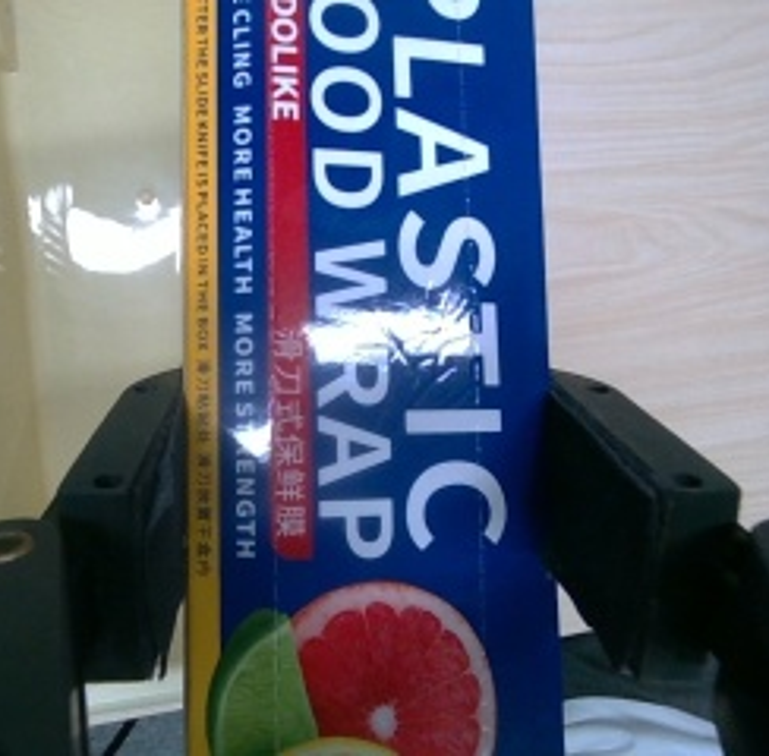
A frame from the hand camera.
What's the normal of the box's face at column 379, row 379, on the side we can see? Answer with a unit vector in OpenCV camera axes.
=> [0.26, -0.14, -0.96]
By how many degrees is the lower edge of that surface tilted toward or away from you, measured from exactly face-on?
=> toward me by 8 degrees
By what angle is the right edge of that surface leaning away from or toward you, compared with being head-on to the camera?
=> away from me by 15 degrees
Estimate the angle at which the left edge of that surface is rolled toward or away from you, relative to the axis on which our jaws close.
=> toward me by 8 degrees
